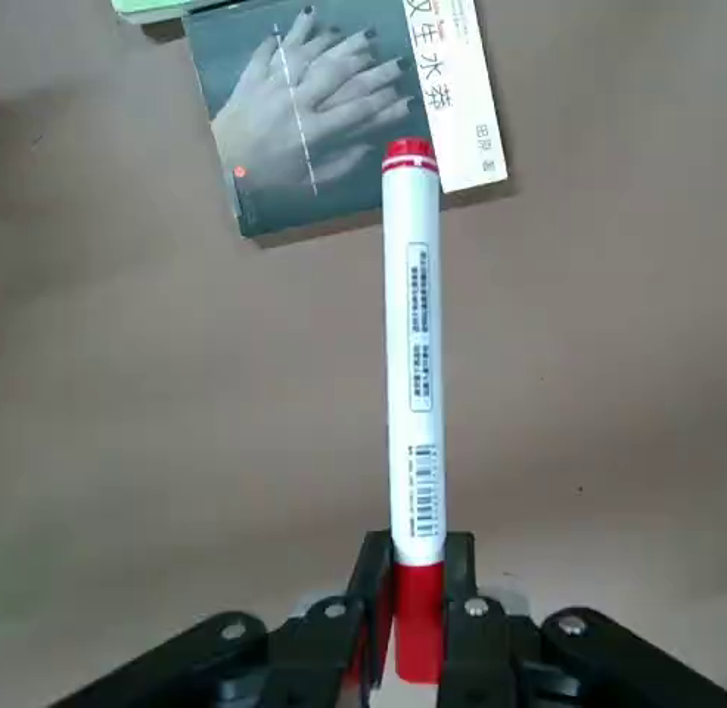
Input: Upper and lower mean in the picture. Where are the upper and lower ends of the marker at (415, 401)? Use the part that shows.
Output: (409, 137) and (422, 682)
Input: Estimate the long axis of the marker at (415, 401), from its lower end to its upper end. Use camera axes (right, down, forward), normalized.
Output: (-0.02, -1.00, 0.07)
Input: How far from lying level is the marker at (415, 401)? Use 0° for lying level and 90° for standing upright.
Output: 14 deg
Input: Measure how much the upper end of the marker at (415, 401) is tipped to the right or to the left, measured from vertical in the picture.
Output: 1 deg left
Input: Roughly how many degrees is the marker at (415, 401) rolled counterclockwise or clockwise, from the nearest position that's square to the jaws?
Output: 1 deg CCW
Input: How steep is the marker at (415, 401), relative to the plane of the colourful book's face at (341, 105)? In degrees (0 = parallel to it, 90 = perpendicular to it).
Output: 12 deg
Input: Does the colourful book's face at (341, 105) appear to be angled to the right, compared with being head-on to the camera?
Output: No
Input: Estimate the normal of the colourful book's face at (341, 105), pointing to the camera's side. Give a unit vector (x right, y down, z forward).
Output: (-0.20, 0.15, -0.97)
